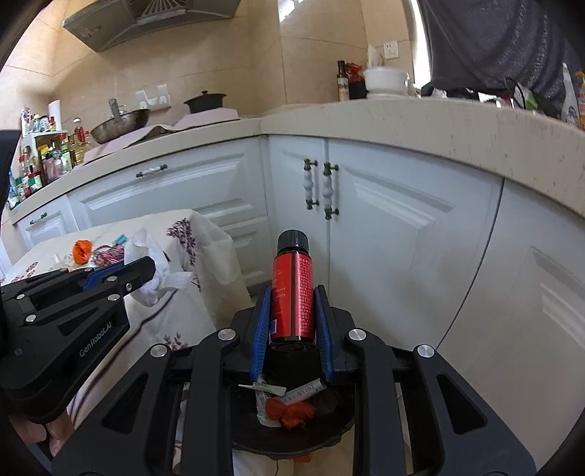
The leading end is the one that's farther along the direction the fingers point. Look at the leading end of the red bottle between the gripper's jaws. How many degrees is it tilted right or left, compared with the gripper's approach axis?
2° right
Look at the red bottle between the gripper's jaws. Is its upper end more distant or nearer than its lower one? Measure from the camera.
more distant
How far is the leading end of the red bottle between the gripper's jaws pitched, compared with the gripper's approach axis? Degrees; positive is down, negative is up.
-32
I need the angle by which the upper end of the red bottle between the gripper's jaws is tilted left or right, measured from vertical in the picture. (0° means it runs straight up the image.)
2° right
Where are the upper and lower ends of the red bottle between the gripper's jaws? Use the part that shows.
<295, 229> and <290, 343>
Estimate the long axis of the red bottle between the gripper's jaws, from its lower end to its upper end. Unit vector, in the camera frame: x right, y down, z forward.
(0.04, -0.74, 0.67)
